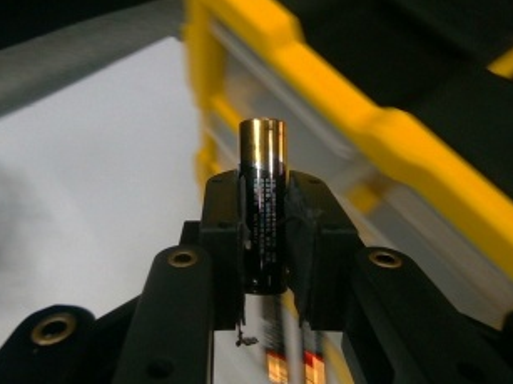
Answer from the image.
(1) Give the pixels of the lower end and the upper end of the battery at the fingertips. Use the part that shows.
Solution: column 265, row 294 and column 265, row 119
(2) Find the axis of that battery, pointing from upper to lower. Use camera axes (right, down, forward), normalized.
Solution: [0.00, 1.00, 0.05]
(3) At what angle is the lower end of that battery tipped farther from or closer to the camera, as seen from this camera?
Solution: farther by 5 degrees
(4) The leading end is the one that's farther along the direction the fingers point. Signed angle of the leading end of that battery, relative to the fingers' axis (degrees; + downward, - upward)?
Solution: -73
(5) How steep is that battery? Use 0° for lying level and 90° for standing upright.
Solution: 29 degrees
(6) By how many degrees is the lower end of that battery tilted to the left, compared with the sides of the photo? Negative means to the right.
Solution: 0
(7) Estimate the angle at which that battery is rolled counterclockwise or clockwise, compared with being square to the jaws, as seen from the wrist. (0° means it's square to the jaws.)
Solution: CCW by 1 degree
